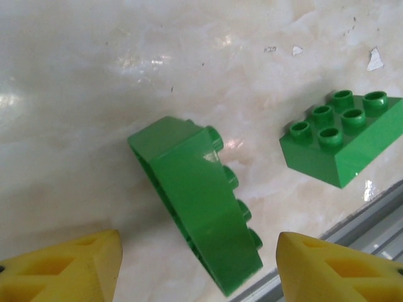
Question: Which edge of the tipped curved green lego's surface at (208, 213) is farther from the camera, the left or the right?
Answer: right

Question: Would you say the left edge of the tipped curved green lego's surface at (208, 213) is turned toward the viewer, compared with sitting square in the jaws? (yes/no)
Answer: yes

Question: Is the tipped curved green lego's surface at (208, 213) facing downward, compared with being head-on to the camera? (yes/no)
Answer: yes

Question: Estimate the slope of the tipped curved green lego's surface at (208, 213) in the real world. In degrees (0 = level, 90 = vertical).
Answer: 2°

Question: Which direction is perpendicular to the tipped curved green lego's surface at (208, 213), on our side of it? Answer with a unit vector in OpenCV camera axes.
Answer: x=0.42, y=0.25, z=-0.87

